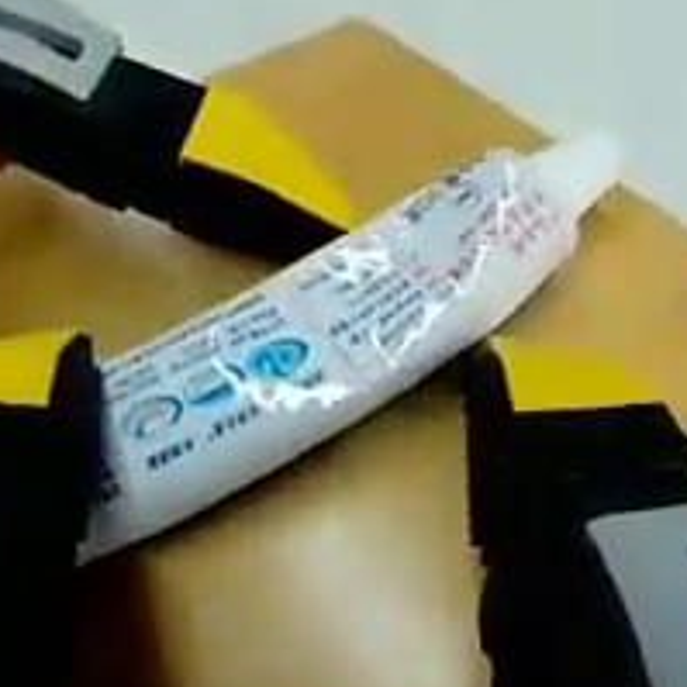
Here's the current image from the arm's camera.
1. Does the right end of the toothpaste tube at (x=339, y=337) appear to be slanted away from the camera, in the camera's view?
yes
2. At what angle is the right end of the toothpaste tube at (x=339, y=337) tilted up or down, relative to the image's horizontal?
up by 33°
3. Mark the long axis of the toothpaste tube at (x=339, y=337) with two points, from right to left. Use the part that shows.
(x=607, y=136) and (x=48, y=501)
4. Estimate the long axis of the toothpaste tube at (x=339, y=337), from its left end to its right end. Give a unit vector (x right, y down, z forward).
(0.81, -0.55, 0.21)
